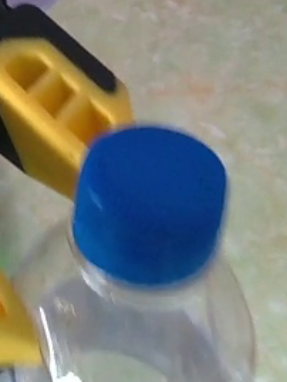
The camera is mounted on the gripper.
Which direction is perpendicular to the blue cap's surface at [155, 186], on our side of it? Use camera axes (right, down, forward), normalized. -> (0.11, -0.67, -0.73)
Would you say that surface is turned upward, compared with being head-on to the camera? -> yes
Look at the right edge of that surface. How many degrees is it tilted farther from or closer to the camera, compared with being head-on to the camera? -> 10 degrees farther
